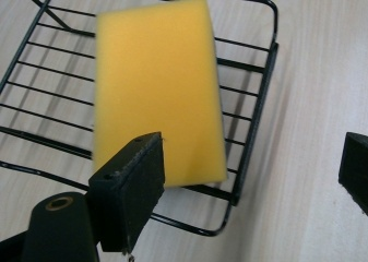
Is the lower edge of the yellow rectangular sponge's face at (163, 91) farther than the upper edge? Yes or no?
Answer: no
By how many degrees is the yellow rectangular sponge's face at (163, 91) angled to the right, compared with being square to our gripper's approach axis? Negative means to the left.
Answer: -4
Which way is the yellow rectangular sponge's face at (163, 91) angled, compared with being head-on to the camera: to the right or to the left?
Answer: to the left
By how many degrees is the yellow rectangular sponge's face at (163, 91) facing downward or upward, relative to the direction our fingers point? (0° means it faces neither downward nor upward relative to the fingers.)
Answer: upward by 29 deg
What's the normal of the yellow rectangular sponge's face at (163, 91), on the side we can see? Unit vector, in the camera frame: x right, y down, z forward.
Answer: x=-0.26, y=-0.20, z=-0.95
